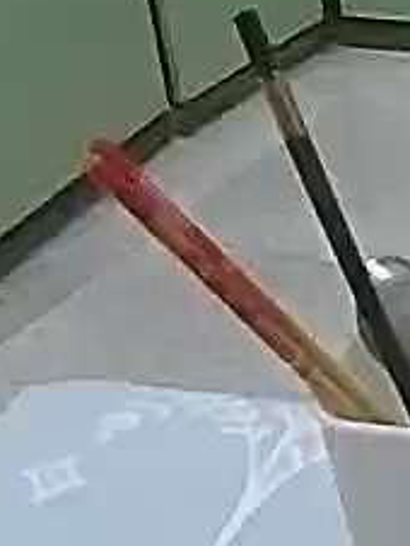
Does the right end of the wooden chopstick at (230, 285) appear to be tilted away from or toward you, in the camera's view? away from me
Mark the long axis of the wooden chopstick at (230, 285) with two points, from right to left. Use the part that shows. (377, 424) and (87, 144)
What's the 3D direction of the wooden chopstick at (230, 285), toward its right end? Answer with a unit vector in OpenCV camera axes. [0.67, 0.64, 0.38]
